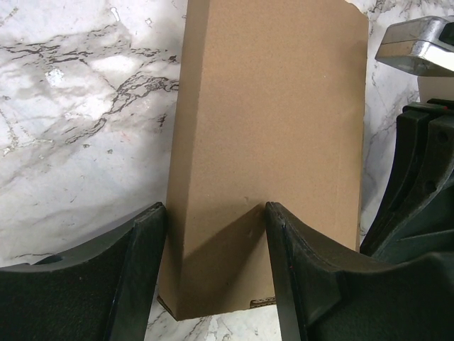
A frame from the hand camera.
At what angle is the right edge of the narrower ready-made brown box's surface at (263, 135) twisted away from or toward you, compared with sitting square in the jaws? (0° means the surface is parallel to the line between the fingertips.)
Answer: Away by 30°.
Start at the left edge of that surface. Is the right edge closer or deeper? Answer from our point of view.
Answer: Deeper.
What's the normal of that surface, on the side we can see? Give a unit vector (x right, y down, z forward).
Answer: (0.50, 0.01, -0.86)
